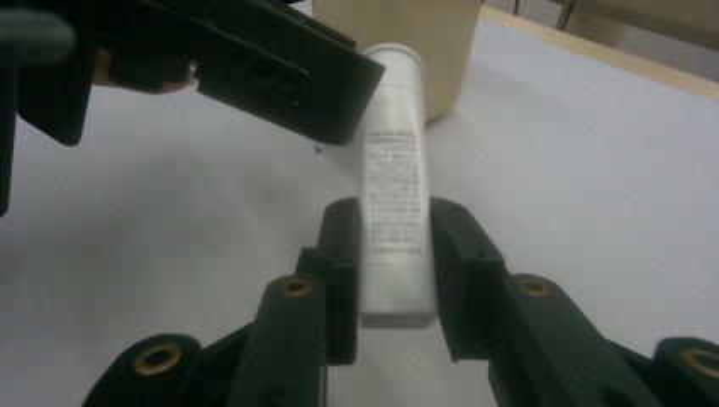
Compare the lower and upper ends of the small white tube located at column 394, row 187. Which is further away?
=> upper
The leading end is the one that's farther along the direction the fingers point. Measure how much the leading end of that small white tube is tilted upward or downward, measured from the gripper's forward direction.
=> 47° up
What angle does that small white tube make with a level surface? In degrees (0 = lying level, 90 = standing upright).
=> 19°
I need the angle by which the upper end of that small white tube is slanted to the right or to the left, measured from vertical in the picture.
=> 0°
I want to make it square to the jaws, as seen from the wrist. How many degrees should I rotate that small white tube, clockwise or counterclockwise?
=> turn it 3° CCW
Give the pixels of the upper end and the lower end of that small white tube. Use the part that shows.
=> column 394, row 44 and column 394, row 327
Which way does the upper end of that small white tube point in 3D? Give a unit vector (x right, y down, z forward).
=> x=0.04, y=-0.91, z=0.42
